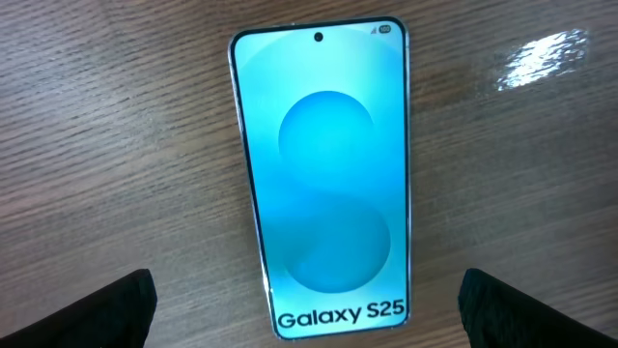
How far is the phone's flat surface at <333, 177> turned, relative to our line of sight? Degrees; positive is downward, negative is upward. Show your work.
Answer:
Normal (right, down, forward): x=0.09, y=0.26, z=-0.96
Result: 16
